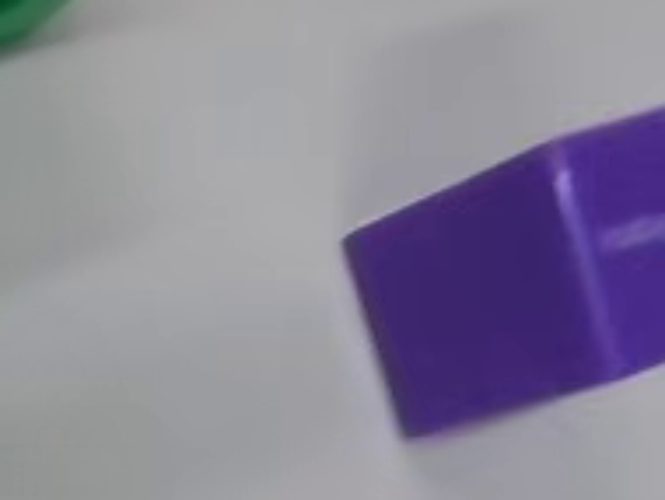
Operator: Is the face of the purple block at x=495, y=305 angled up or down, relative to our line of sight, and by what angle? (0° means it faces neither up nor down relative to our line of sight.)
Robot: 7 deg down.
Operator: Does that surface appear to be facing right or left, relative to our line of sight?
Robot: Left.
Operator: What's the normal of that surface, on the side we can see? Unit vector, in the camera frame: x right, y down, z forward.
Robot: x=-0.44, y=0.09, z=-0.89
